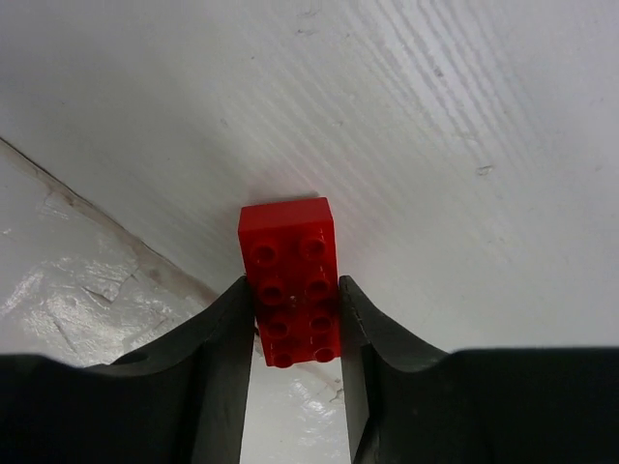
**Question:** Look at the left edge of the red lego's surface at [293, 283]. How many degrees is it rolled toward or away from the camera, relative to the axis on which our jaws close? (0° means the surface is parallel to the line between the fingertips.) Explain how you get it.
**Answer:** Normal (right, down, forward): (0.06, 0.45, -0.89)
Line between the fingertips: (1.00, -0.01, -0.01)
Result: 4° toward.

